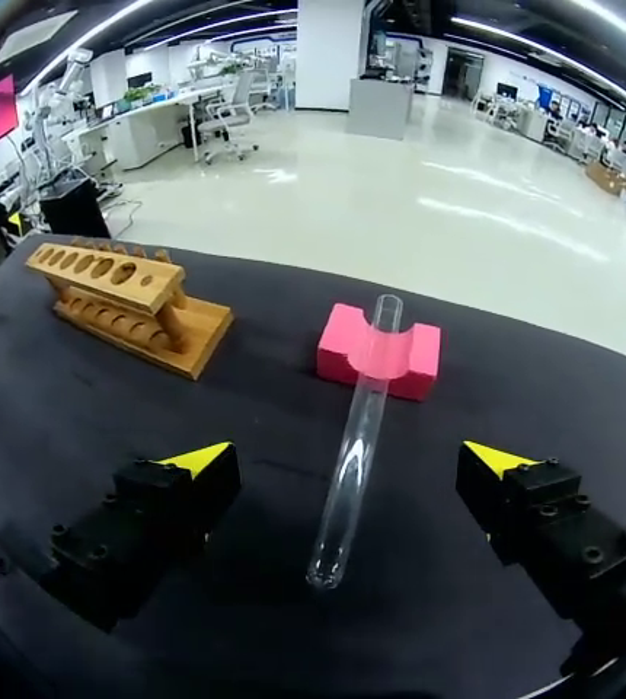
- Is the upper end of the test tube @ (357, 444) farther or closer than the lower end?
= Farther.
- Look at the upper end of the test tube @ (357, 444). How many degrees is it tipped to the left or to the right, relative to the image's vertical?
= 12° right.
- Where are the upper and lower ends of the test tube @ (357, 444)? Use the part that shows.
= (387, 294) and (324, 591)
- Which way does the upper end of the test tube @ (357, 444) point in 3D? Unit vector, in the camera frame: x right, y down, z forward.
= x=0.26, y=-0.89, z=0.37
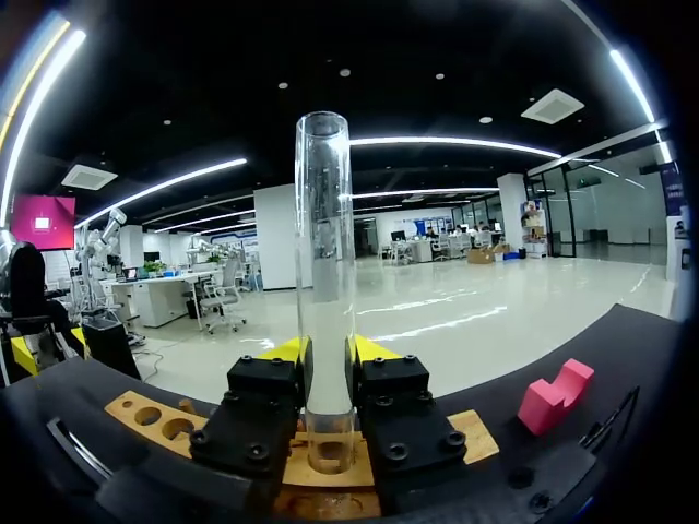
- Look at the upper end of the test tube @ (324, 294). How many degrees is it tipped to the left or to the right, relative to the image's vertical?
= 1° left.
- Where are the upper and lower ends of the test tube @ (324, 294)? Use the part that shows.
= (322, 111) and (331, 473)
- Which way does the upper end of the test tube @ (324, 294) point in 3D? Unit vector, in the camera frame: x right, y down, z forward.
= x=-0.03, y=-1.00, z=0.06
